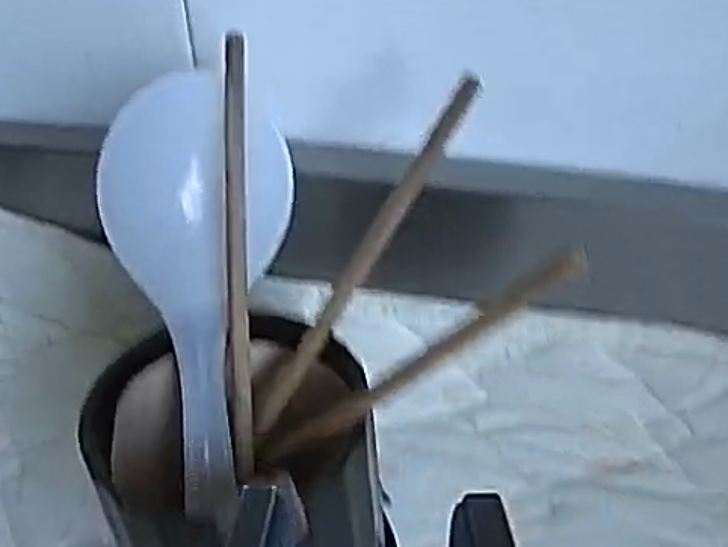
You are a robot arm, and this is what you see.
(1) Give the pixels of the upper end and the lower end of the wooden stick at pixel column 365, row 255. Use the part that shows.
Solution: column 476, row 77 and column 255, row 433
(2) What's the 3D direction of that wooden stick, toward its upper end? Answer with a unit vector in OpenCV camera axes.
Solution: x=0.53, y=-0.84, z=-0.13
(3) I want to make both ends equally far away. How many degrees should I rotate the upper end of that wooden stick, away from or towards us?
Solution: turn it away from us by 7 degrees
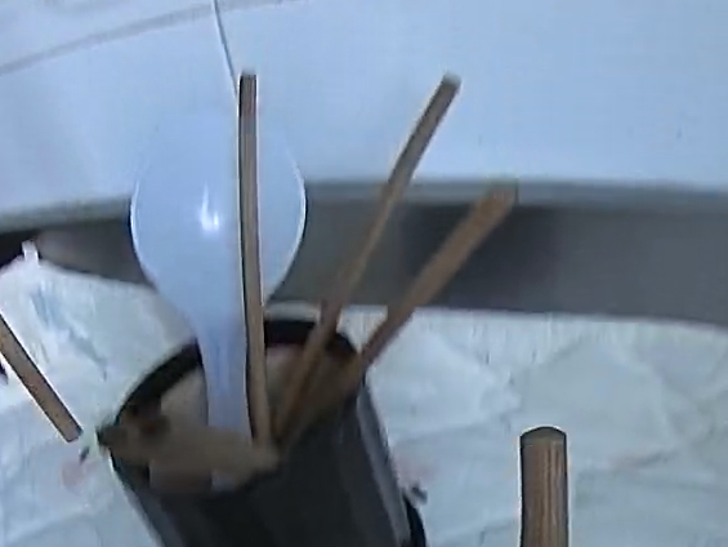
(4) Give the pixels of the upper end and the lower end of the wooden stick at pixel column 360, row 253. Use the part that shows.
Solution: column 455, row 77 and column 276, row 436
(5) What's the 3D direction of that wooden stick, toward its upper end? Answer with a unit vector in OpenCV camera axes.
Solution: x=0.43, y=-0.89, z=-0.14
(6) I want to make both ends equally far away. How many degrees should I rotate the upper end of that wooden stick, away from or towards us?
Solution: turn it away from us by 7 degrees
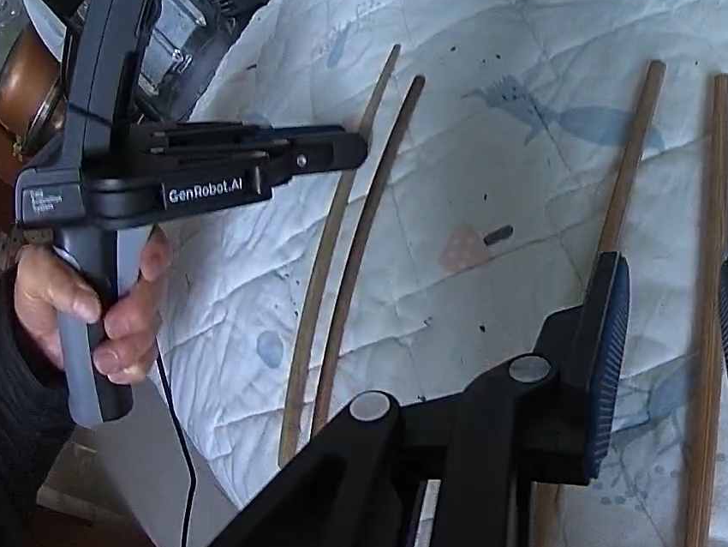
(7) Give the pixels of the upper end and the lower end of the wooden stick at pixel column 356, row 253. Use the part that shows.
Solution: column 420, row 74 and column 316, row 437
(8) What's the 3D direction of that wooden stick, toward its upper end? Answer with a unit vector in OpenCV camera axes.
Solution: x=0.30, y=-0.94, z=0.18
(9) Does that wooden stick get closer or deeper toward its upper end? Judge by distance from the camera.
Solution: deeper
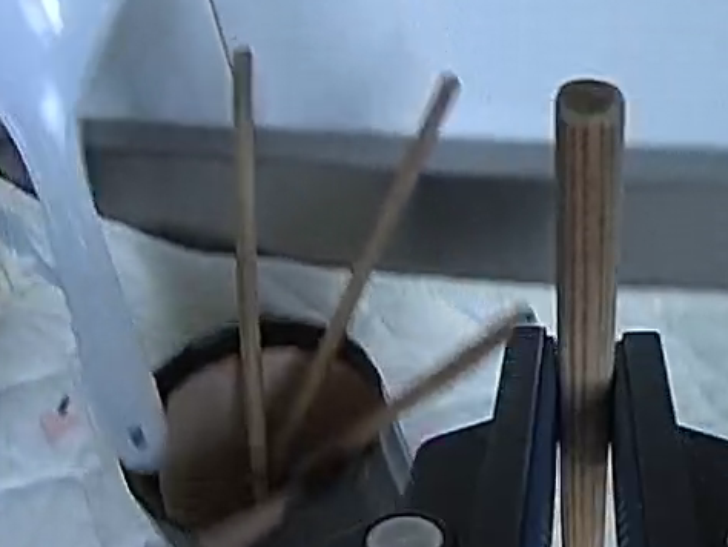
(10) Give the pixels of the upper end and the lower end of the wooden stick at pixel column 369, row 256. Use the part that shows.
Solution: column 456, row 77 and column 286, row 437
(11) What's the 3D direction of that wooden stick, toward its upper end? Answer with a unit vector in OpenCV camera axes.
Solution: x=0.42, y=-0.87, z=-0.25
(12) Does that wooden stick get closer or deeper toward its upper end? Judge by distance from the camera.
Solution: closer
